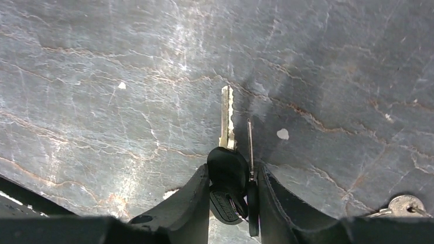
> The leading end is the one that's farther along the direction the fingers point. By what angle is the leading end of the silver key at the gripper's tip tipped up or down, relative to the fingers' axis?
Up by 52 degrees
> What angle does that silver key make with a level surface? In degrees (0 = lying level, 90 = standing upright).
13 degrees
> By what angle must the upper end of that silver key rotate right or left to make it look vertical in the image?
Turn it right by 1 degree
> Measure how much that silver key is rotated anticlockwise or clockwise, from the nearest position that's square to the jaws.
0 degrees
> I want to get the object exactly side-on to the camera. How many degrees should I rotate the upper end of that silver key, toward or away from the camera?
Turn it away from the camera by 7 degrees
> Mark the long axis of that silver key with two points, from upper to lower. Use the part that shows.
(226, 85) and (227, 149)
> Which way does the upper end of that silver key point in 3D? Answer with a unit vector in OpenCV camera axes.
x=-0.01, y=-0.99, z=-0.14
